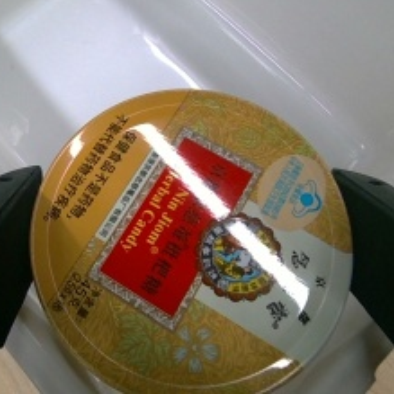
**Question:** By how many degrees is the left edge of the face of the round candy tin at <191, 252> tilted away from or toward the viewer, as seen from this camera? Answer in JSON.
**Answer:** {"direction": "toward", "degrees": 4}

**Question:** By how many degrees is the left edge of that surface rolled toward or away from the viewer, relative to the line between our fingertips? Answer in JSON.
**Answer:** {"direction": "away", "degrees": 2}

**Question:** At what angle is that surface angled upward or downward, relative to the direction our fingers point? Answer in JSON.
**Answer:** {"direction": "up", "degrees": 32}

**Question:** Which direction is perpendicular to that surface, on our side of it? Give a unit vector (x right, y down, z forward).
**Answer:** [0.08, -0.20, -0.98]

